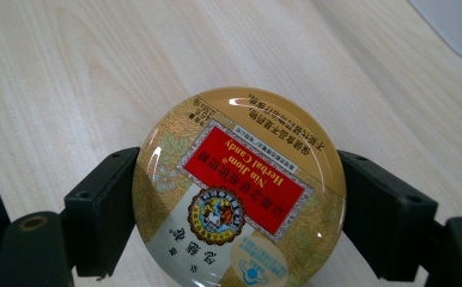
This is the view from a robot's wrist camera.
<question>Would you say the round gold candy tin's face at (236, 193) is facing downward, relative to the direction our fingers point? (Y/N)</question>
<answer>N</answer>
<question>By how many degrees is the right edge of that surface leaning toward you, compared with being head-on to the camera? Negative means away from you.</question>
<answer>-3</answer>
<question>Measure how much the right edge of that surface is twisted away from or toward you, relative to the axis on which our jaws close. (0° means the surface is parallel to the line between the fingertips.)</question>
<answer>3 degrees toward me</answer>
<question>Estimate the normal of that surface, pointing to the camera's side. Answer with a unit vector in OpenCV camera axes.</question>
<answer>[0.04, -0.19, -0.98]</answer>
